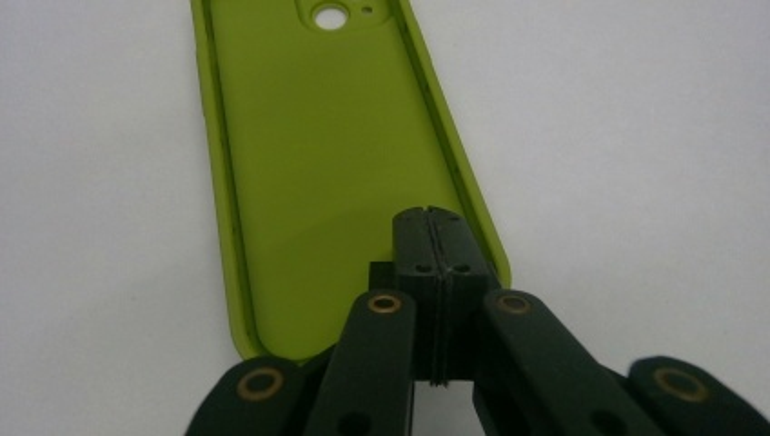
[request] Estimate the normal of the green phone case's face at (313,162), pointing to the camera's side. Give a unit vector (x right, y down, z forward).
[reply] x=0.03, y=-0.34, z=-0.94
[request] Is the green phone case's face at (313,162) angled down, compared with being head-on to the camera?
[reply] no
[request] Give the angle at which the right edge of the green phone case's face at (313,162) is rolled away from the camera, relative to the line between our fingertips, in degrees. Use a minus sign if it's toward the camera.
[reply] 2
